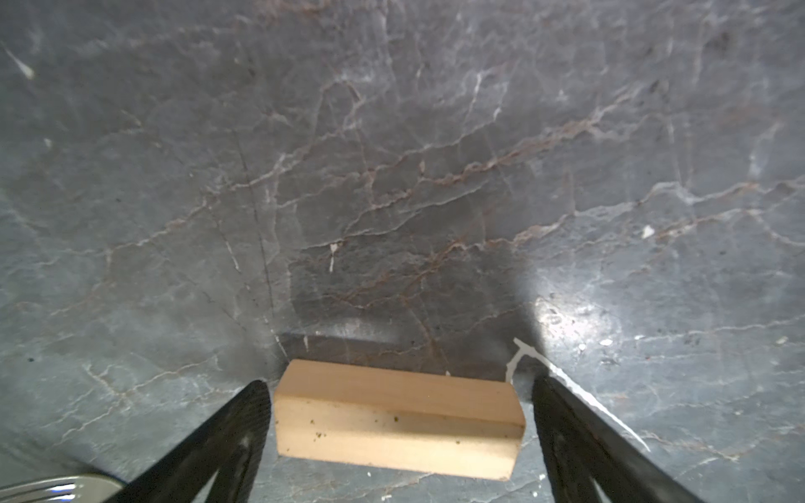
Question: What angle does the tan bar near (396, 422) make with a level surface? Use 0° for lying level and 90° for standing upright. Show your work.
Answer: Ends: right (526, 440); left (271, 404)
Axis, left to right (right, down, forward): [0.99, 0.12, -0.01]
Up: [-0.04, 0.38, -0.93]
Result: 1 deg

